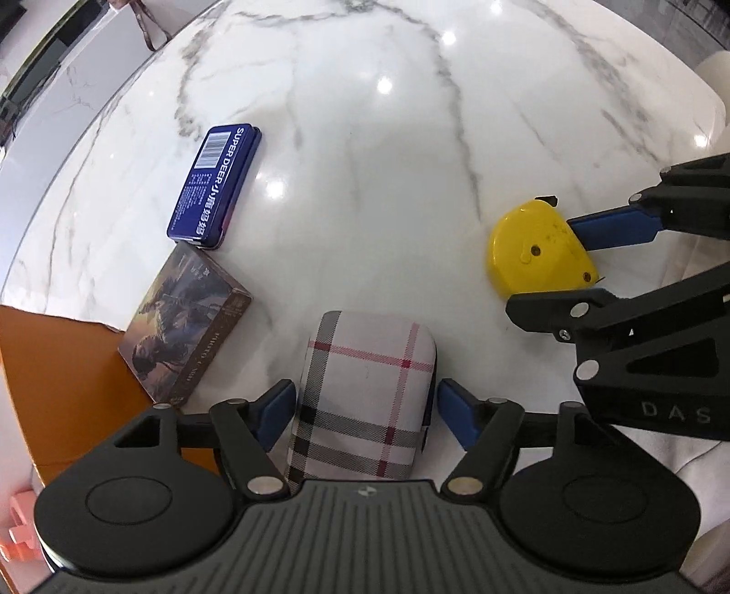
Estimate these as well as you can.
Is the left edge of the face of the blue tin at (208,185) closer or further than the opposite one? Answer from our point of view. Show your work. Normal (right, down, forward): [-0.19, -0.20, -0.96]
Result: further
